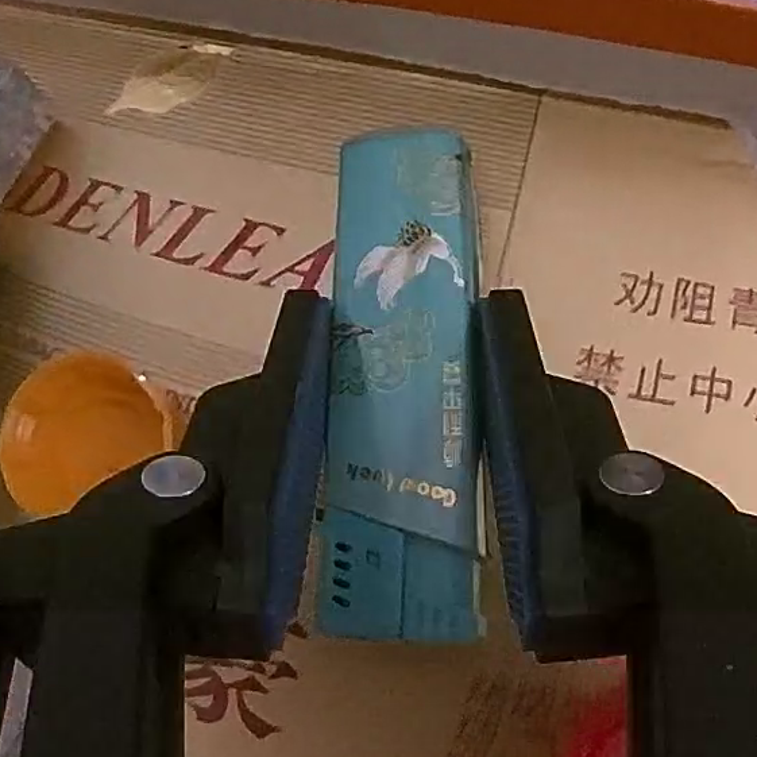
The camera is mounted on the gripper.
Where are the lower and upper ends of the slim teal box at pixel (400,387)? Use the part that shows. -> (402,641) and (399,130)
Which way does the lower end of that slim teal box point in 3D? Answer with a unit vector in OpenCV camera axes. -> (-0.01, 0.97, -0.26)
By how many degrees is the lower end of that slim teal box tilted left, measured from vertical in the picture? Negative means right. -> 0
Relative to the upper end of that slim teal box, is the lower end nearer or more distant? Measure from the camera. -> Nearer
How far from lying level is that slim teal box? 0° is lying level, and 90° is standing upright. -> 2°
